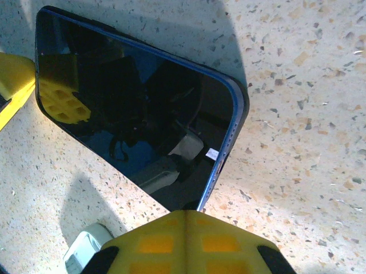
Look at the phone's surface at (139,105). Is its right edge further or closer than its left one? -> Closer.
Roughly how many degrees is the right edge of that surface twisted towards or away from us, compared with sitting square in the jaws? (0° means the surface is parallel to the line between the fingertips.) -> Towards us by 29°.
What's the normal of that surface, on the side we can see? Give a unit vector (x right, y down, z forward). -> [-0.50, 0.20, -0.84]
